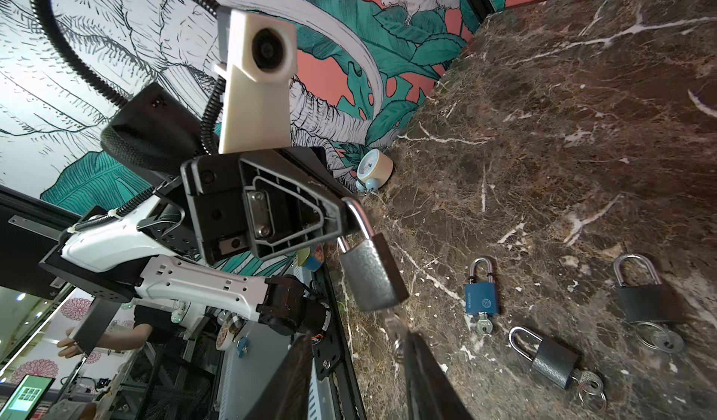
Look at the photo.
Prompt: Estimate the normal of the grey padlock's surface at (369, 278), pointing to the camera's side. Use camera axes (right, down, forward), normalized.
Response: [-0.62, 0.15, -0.77]

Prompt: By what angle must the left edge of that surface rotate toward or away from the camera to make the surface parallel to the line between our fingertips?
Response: Turn it 40 degrees toward the camera.

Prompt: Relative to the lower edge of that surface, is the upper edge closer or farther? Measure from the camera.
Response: Closer.

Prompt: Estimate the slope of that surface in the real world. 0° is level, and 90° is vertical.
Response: 40 degrees.

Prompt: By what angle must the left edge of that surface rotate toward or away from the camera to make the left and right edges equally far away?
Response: Turn it 39 degrees toward the camera.

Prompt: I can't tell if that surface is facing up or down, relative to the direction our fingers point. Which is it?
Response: Up.

